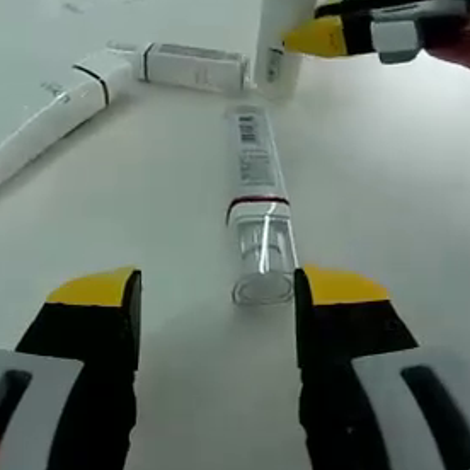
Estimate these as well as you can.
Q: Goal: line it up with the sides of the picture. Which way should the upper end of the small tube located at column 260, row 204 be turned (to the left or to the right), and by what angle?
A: Turn it right by 5 degrees
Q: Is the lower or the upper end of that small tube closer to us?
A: Lower
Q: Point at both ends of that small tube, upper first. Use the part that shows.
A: column 250, row 105 and column 268, row 303
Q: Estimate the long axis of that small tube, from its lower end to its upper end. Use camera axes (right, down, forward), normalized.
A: [-0.03, -0.85, 0.53]
